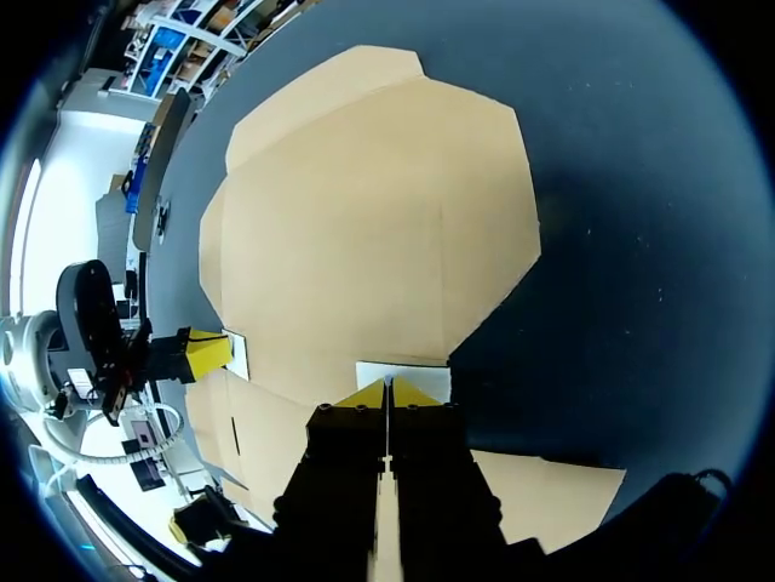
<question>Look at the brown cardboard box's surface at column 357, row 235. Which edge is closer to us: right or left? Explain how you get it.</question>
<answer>Normal (right, down, forward): (-0.48, 0.00, -0.88)
Result: The right edge.</answer>
